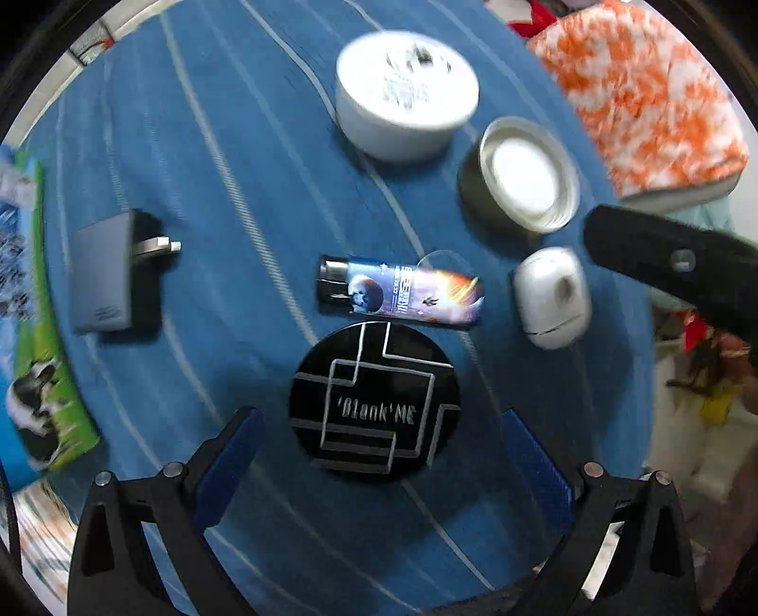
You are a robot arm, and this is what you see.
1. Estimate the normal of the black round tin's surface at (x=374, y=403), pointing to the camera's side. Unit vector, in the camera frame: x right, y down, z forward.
x=0.13, y=0.03, z=-0.99
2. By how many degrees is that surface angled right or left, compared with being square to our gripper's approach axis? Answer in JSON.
{"direction": "right", "degrees": 7}
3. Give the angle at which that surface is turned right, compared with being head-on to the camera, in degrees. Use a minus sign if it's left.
7
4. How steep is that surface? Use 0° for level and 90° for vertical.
0°
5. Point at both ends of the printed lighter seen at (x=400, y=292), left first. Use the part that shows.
(x=317, y=280) and (x=483, y=306)
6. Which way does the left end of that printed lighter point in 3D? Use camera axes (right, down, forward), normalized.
x=-0.98, y=-0.14, z=-0.15
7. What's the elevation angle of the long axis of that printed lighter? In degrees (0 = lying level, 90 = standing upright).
1°
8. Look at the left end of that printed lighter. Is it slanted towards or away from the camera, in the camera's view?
Towards
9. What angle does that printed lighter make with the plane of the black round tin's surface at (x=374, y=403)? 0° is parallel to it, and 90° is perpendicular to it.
1°
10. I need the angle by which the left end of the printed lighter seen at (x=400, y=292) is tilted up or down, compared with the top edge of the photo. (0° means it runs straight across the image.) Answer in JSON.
{"direction": "up", "degrees": 9}
